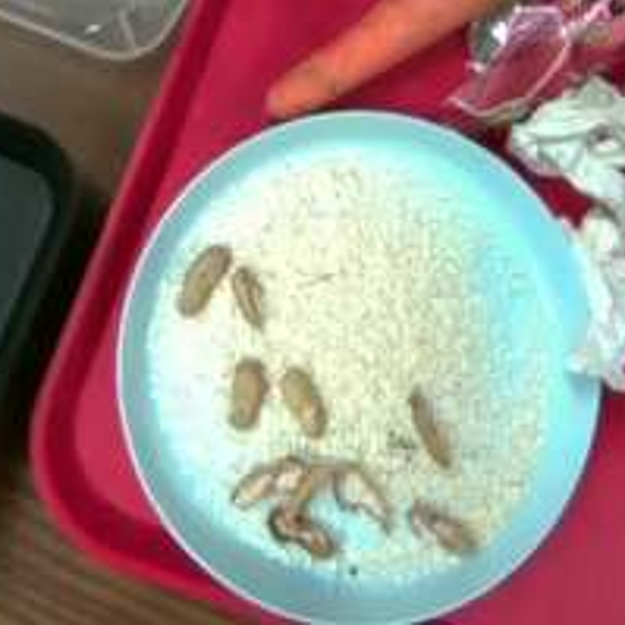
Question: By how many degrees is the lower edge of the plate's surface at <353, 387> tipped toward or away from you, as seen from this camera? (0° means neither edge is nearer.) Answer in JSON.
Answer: {"direction": "away", "degrees": 3}

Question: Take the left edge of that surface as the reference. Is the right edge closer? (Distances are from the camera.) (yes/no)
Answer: No

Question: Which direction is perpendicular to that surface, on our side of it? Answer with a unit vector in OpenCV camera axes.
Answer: [0.20, -0.01, -0.98]

